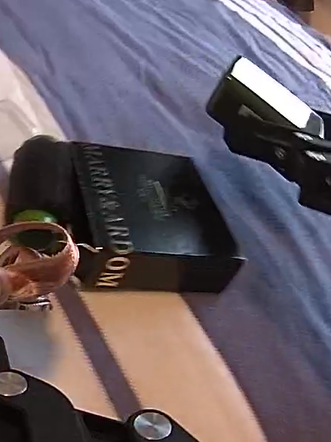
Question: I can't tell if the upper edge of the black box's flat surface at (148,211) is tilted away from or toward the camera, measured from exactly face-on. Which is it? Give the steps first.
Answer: Normal (right, down, forward): (0.41, -0.69, -0.60)
Result: Away

